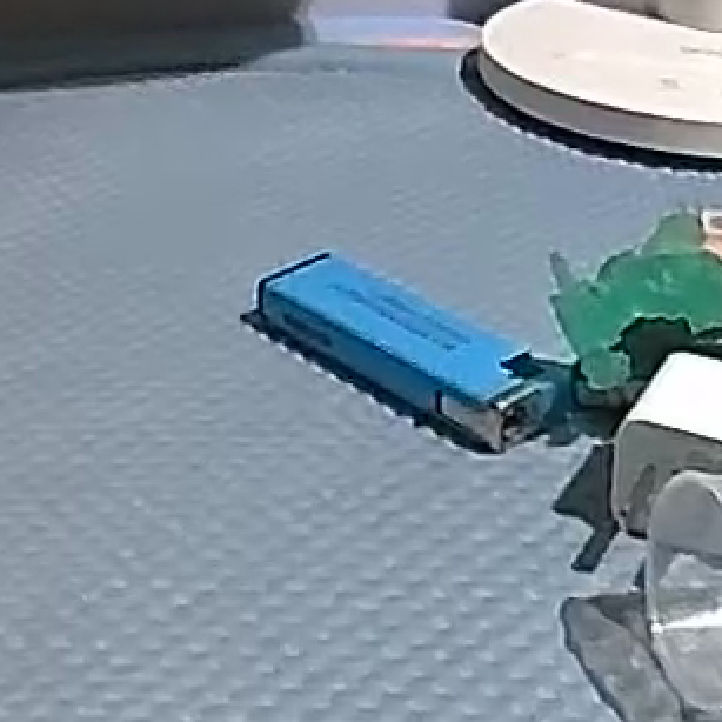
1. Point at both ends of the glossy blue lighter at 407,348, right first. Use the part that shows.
546,426 and 266,272
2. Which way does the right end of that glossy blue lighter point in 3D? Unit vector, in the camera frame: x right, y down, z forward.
x=0.66, y=0.38, z=-0.65
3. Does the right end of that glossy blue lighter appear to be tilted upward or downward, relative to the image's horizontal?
Down
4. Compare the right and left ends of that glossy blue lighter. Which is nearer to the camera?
Right
